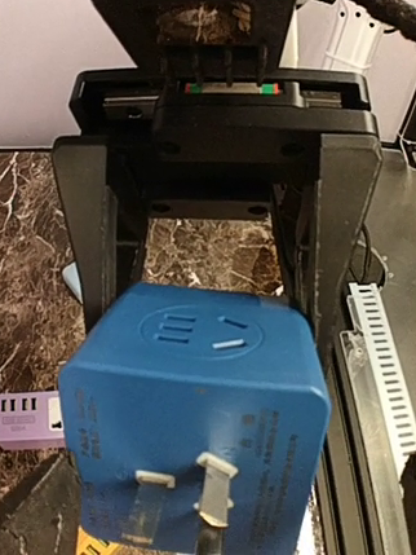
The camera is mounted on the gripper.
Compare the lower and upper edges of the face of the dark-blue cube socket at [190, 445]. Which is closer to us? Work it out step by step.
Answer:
Normal (right, down, forward): (-0.10, 0.26, -0.96)
Result: Upper
